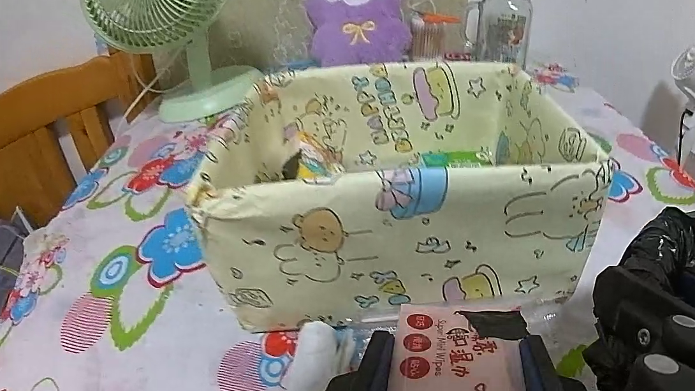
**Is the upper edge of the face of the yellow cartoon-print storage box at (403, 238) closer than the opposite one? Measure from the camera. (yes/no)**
Yes

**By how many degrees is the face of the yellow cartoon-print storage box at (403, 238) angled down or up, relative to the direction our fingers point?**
28 degrees down

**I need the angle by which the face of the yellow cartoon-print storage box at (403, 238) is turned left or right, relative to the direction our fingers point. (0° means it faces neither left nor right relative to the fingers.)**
14 degrees right

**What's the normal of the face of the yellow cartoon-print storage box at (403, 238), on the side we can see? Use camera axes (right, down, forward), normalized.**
(0.01, 0.59, -0.81)

